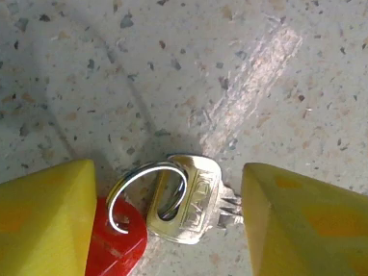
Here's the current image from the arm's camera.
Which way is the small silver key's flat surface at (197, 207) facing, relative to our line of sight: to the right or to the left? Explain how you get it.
Normal (right, down, forward): [0.39, 0.27, -0.88]
Result: Right
